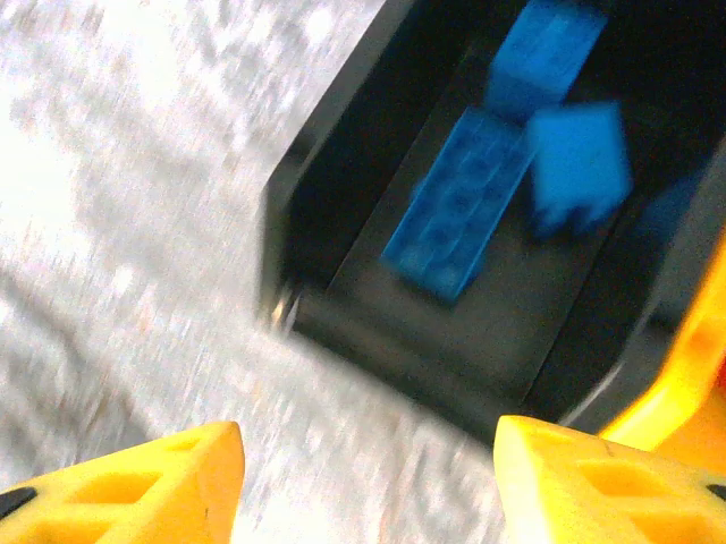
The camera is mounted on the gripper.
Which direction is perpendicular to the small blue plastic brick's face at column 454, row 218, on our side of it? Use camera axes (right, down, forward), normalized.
x=-0.12, y=-0.18, z=-0.98
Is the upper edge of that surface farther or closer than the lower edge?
farther
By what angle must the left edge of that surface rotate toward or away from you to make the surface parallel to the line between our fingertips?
turn it toward me by 6 degrees
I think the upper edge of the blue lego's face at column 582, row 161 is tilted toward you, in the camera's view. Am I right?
no
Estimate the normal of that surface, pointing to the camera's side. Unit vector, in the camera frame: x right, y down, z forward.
x=-0.18, y=-0.20, z=-0.96
